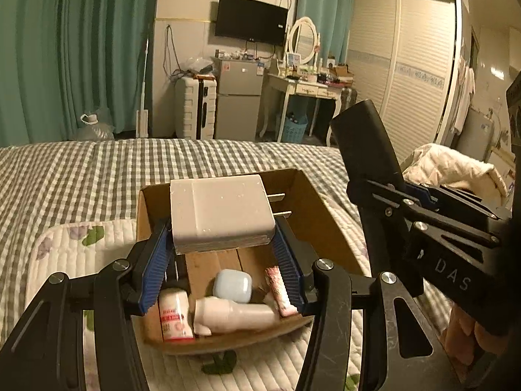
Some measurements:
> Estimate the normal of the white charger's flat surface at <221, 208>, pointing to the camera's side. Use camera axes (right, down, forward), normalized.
(0.21, -0.58, -0.78)
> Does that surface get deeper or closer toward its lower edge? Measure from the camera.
Closer.
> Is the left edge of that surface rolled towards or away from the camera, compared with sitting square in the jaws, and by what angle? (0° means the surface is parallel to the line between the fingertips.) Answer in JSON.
{"direction": "towards", "degrees": 4}
